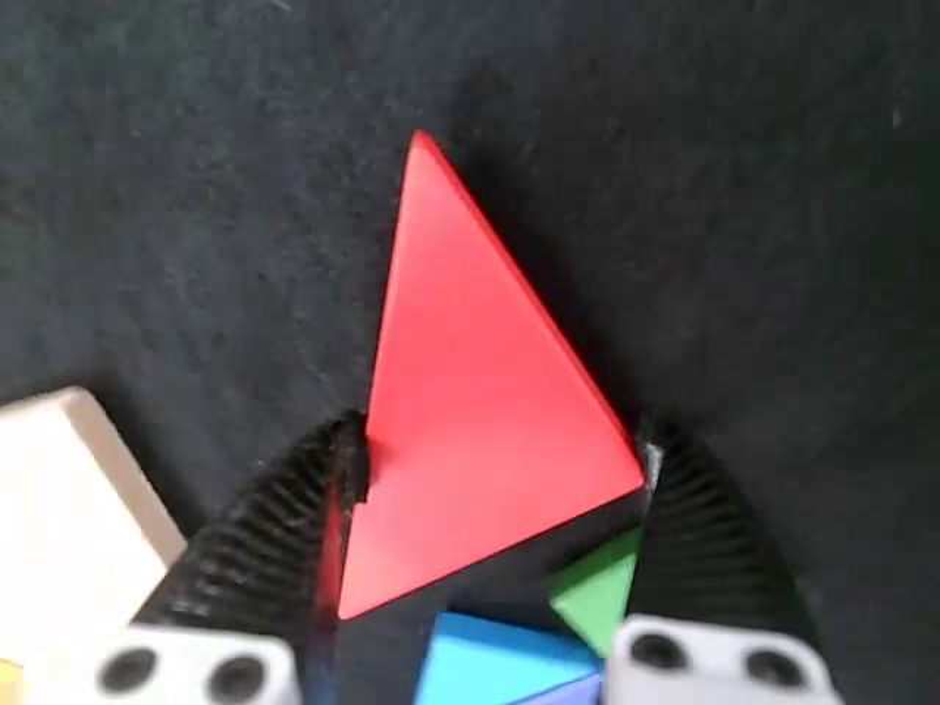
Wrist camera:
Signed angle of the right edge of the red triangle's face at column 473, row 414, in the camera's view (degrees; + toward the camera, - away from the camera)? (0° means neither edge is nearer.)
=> 5
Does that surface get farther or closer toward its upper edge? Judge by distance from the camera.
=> closer
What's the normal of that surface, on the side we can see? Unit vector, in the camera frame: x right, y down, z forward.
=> (-0.08, 0.47, -0.88)
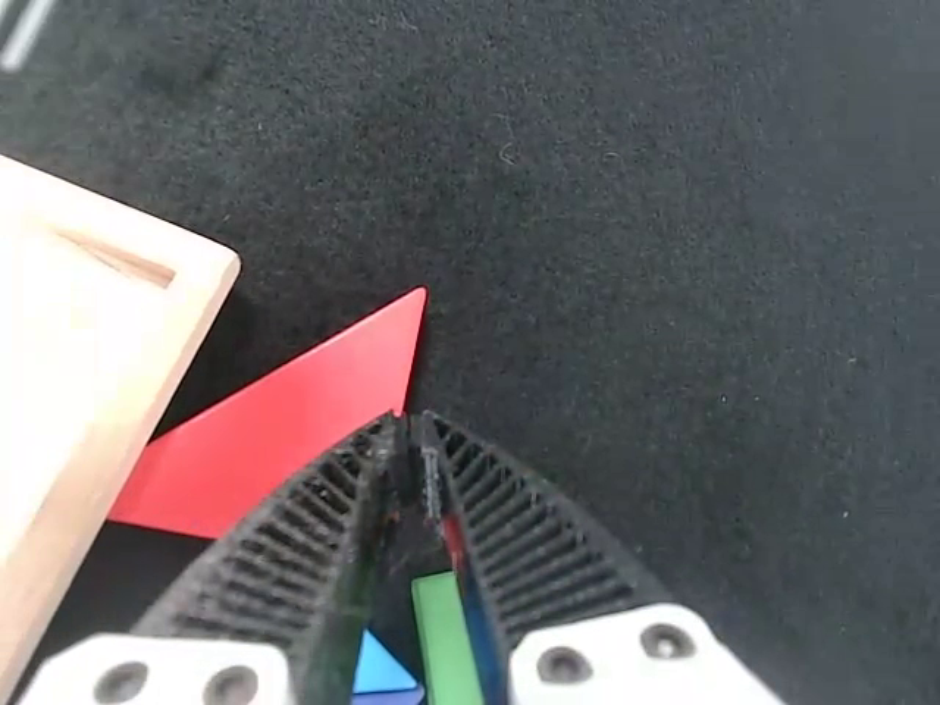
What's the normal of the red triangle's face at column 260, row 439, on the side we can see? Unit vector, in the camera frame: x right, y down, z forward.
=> (0.24, -0.27, -0.93)
